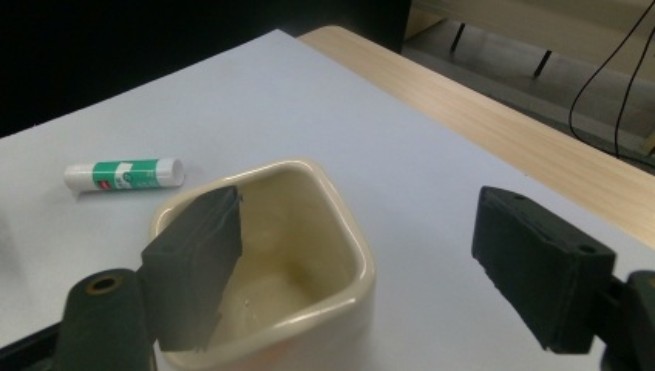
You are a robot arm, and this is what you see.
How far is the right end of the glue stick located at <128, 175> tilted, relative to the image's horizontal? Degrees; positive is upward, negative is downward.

4

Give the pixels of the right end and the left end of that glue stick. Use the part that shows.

<183, 170> and <64, 179>

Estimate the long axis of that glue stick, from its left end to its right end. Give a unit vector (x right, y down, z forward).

x=1.00, y=-0.07, z=-0.03

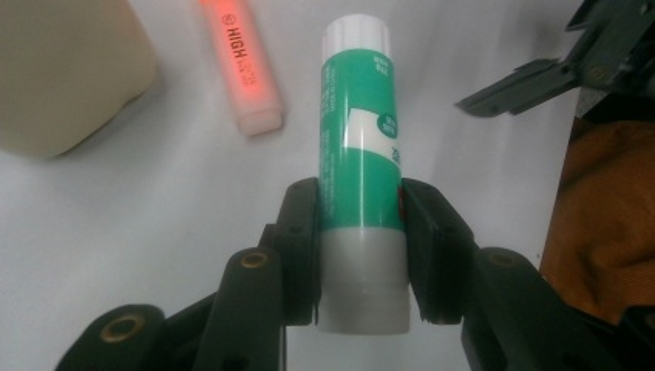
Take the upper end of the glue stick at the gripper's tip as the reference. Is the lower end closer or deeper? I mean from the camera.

Closer

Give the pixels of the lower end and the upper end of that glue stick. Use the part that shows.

<367, 333> and <352, 14>

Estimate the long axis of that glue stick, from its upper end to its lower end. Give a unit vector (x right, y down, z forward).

x=0.02, y=0.96, z=-0.27

